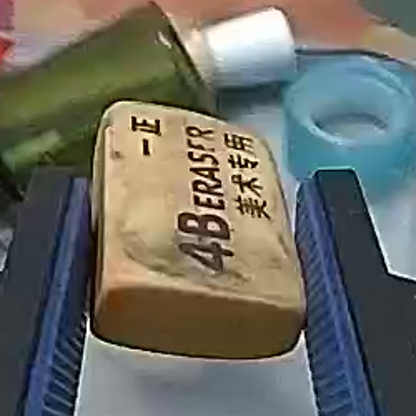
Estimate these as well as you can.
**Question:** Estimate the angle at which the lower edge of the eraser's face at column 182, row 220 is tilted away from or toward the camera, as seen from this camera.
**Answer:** toward the camera by 38°

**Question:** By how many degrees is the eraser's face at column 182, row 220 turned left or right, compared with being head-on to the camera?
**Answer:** right by 12°

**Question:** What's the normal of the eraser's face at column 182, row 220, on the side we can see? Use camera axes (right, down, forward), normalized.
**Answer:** x=0.18, y=-0.62, z=-0.77

